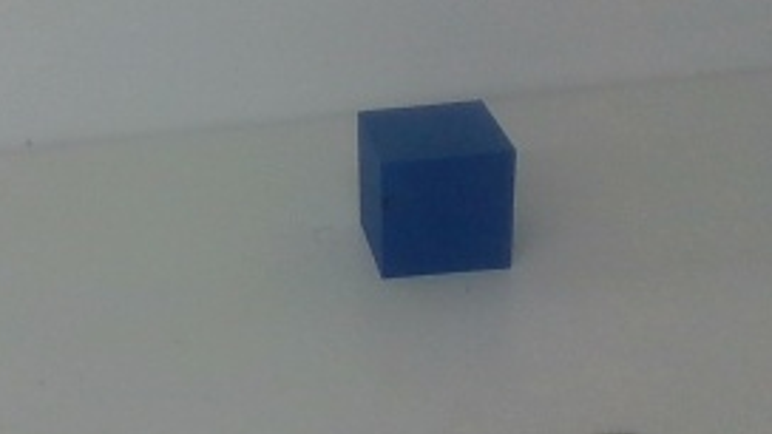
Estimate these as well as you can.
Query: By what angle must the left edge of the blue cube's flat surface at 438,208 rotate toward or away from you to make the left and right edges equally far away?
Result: Turn it 12 degrees away from me
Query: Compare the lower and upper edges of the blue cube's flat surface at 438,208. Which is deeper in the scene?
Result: Lower
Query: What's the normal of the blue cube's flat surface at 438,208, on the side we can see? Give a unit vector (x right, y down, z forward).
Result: [0.15, 0.47, -0.87]
